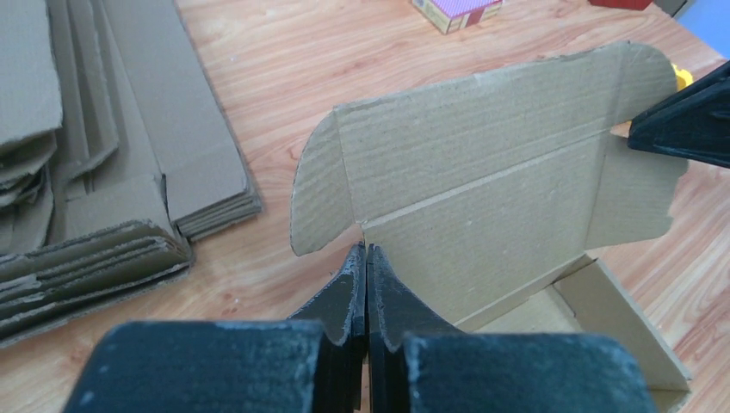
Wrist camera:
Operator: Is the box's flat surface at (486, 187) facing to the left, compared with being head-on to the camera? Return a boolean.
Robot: false
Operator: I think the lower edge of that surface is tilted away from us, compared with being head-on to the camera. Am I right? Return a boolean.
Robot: true
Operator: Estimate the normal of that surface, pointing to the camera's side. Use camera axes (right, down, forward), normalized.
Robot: [0.46, 0.37, -0.81]
